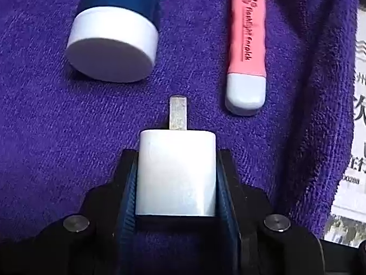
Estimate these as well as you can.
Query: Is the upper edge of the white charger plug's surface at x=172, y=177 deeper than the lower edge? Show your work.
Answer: Normal (right, down, forward): [-0.04, -0.32, -0.95]
Result: Yes.
